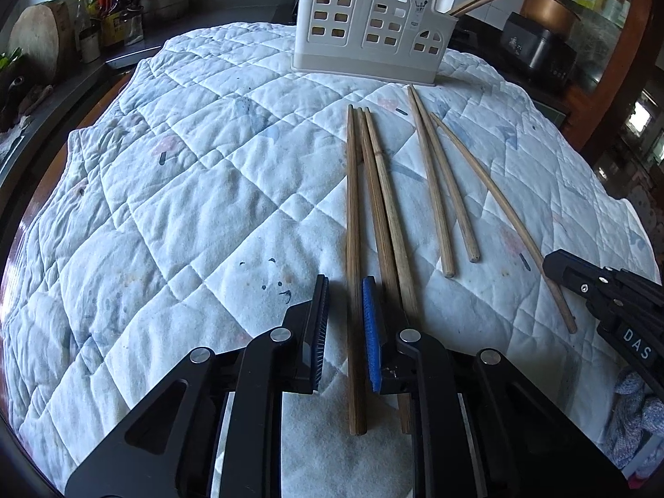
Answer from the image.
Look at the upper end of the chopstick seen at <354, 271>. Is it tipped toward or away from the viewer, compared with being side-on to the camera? Away.
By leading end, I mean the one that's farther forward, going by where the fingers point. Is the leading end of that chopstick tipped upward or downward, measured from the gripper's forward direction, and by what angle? Up by 39 deg.
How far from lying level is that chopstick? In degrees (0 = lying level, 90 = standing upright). 2 deg.
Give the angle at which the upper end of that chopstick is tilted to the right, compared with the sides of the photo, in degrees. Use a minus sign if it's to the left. -1
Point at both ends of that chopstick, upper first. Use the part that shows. <349, 104> and <356, 435>
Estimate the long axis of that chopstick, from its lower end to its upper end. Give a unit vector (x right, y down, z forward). (0.02, -0.87, 0.48)
